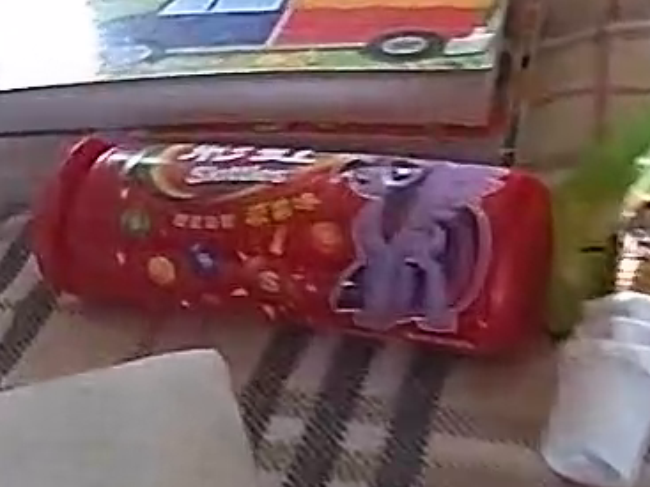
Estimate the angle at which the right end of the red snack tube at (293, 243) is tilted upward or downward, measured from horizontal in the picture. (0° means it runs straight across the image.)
7° downward
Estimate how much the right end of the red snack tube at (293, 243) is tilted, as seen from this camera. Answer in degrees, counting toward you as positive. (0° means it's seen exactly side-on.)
26
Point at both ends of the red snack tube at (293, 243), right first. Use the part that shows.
(551, 280) and (33, 217)
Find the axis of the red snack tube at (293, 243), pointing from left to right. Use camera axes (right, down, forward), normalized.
(0.92, 0.11, -0.38)
